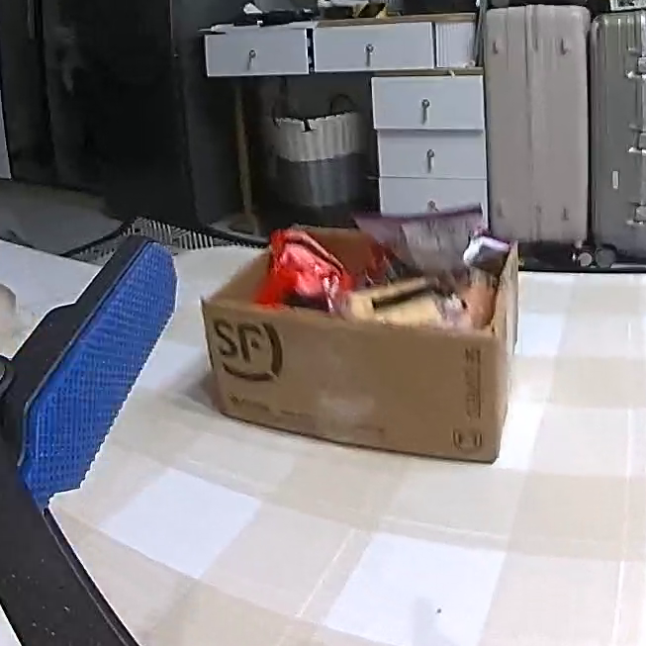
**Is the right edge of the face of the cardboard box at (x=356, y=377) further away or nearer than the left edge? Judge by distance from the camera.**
Nearer.

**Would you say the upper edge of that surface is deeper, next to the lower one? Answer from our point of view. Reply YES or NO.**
NO

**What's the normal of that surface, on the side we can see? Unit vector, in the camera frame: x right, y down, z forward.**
(-0.40, 0.48, -0.78)

